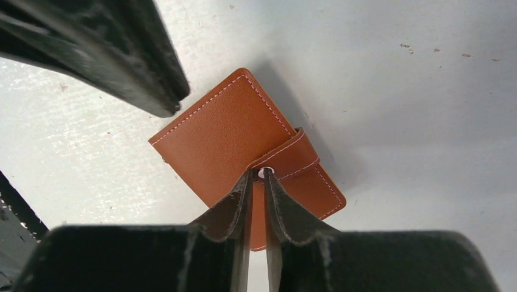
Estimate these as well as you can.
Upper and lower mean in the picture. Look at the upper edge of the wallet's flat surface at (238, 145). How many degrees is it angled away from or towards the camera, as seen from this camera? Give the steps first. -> Normal (right, down, forward): (-0.11, 0.43, -0.90)
Result: towards the camera by 26 degrees
